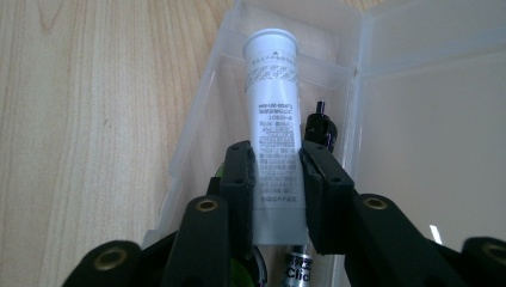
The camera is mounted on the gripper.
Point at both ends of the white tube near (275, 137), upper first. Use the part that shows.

(268, 29) and (283, 244)

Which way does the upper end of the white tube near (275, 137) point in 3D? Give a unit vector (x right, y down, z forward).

[-0.04, -0.96, 0.28]

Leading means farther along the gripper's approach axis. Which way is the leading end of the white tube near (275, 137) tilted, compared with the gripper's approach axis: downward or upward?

Upward

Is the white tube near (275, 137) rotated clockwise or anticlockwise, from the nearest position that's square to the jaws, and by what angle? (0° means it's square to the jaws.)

Anticlockwise by 3 degrees

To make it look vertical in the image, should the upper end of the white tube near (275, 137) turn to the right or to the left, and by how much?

Turn it to the right by 4 degrees

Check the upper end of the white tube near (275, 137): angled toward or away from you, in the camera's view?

Away from me

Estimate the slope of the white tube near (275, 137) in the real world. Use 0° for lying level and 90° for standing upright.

1 degree

